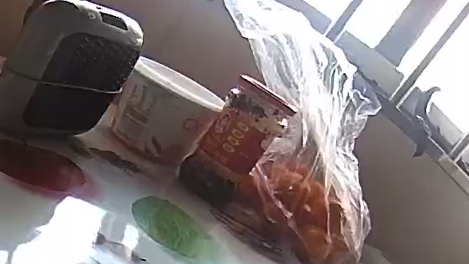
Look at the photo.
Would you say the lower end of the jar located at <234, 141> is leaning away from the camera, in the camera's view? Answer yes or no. Yes.
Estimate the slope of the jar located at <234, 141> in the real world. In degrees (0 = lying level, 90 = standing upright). 88°.
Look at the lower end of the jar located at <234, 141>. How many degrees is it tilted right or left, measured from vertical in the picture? 32° left.
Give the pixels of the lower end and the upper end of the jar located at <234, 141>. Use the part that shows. <200, 196> and <268, 87>
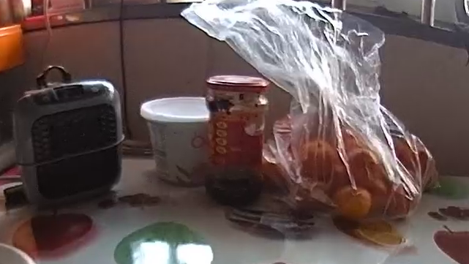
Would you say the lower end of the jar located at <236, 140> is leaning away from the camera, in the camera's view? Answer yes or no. Yes.
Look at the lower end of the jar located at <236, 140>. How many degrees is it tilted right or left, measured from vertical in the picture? 1° left.
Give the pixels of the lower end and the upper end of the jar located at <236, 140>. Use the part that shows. <235, 205> and <237, 75>
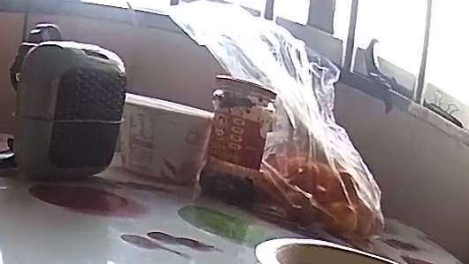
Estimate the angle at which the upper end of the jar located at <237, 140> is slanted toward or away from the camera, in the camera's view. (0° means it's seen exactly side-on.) 5° toward the camera.
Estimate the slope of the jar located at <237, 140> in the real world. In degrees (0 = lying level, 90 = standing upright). 89°.
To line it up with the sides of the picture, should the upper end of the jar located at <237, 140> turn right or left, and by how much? Turn it 9° left.
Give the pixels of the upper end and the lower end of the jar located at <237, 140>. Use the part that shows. <245, 79> and <226, 201>
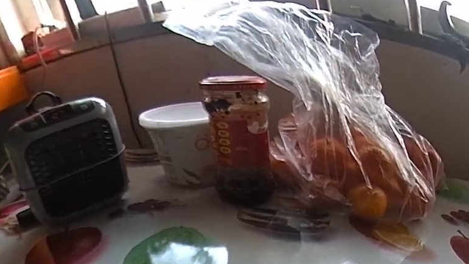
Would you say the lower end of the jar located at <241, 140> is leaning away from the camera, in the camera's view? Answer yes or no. Yes.
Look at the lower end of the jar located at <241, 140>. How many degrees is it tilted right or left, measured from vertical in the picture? 5° right.
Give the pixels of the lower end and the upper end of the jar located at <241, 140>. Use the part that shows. <245, 206> and <233, 75>
